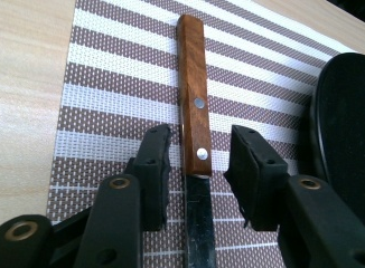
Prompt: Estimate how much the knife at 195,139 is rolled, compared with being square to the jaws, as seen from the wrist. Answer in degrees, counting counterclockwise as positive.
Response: 2

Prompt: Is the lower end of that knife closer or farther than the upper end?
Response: closer

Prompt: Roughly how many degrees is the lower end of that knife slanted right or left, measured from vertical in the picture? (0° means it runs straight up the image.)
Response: 3° right

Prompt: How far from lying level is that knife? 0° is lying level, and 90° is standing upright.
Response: 3°

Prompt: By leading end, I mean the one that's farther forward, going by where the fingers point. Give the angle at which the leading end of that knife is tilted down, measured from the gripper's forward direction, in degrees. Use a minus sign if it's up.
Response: -52

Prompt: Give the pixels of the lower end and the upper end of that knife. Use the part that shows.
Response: 201,267 and 189,14

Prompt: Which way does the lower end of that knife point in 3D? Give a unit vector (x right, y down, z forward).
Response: x=0.03, y=0.94, z=-0.33

